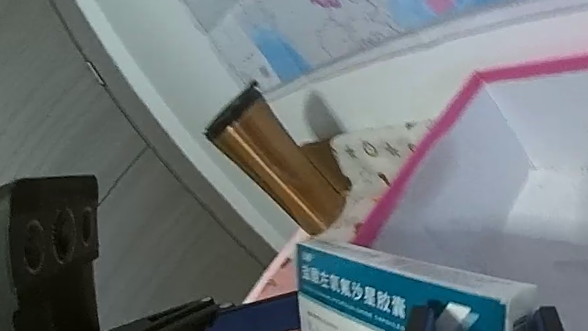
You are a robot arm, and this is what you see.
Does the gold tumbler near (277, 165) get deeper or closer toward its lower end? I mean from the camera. deeper
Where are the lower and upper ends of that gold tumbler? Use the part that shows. (334, 221) and (223, 108)
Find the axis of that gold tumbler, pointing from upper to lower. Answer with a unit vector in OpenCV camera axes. [0.67, 0.66, 0.34]
